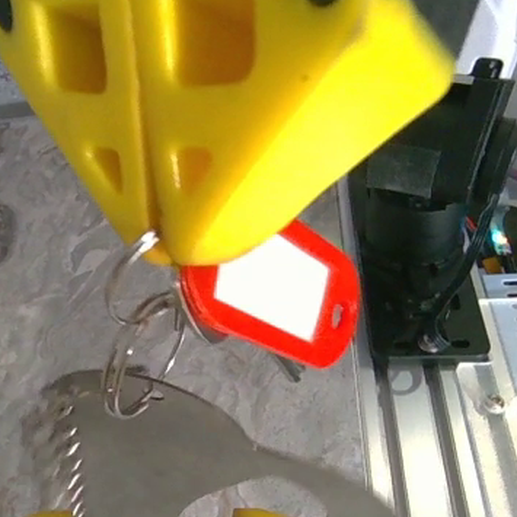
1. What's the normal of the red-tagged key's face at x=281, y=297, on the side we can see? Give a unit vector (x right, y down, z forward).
x=0.77, y=-0.02, z=-0.64
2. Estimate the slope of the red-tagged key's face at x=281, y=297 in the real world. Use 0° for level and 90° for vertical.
64 degrees
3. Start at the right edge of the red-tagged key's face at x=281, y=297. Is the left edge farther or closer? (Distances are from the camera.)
Closer
